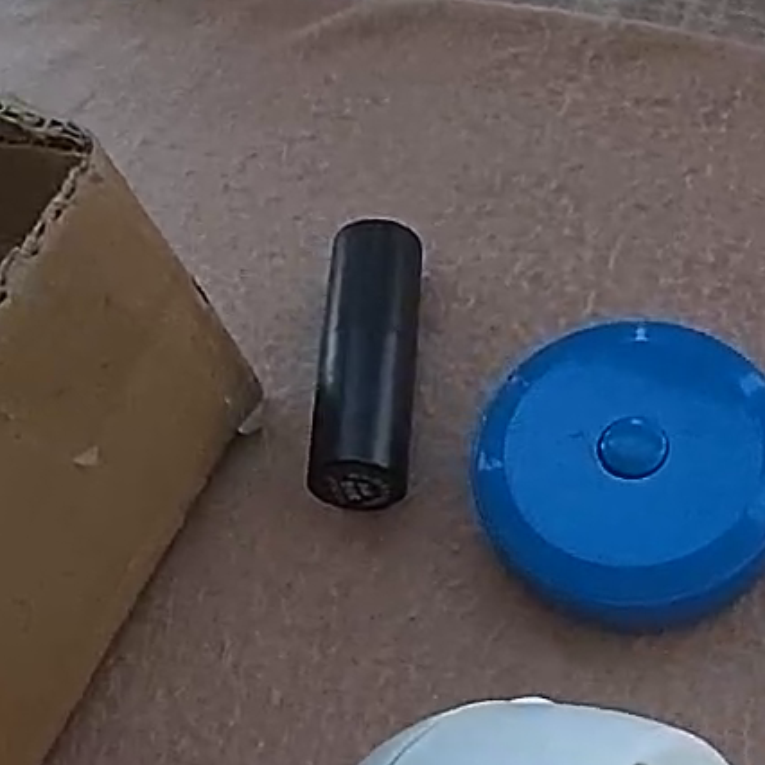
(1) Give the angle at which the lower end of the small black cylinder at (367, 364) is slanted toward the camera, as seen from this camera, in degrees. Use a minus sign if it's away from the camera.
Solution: 35
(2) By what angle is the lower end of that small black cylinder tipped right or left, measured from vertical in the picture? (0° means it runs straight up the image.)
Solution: 4° left.
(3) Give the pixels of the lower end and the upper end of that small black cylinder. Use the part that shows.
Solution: (356, 509) and (377, 219)
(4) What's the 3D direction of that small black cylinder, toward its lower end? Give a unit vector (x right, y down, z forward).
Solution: x=-0.05, y=0.84, z=-0.55
